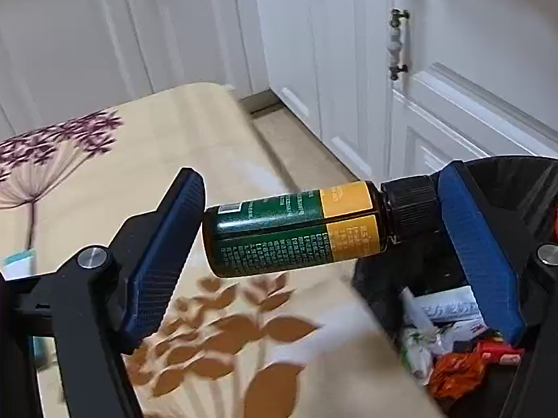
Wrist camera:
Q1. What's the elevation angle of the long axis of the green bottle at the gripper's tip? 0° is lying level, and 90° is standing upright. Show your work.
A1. Ends: right (438, 199); left (204, 248)
Axis, left to right (right, down, forward): (0.98, -0.19, -0.07)
Up: (-0.15, -0.63, -0.77)
Result: 2°

